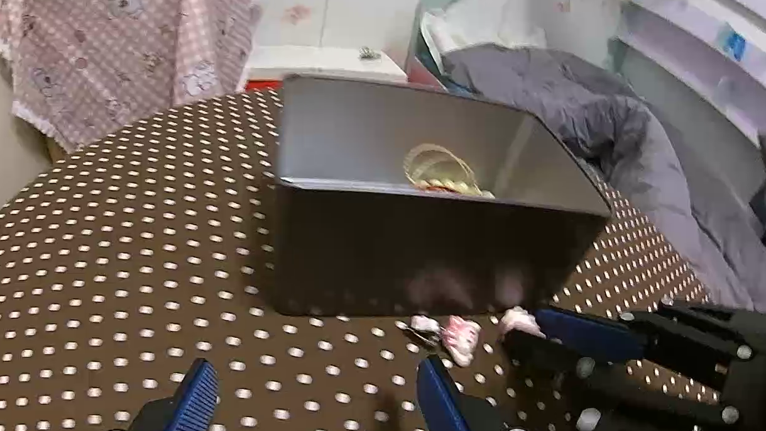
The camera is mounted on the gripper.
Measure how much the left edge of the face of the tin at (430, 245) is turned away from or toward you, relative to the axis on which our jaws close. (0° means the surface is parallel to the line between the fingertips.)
1 degree toward me.
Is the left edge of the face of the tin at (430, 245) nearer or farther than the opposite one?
Nearer.
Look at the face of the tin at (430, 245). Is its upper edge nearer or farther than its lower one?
Nearer.
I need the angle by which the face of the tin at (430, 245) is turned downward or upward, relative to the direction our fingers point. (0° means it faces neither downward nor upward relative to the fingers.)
33 degrees downward.
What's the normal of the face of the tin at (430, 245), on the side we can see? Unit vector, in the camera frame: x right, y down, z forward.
x=0.14, y=0.65, z=-0.75
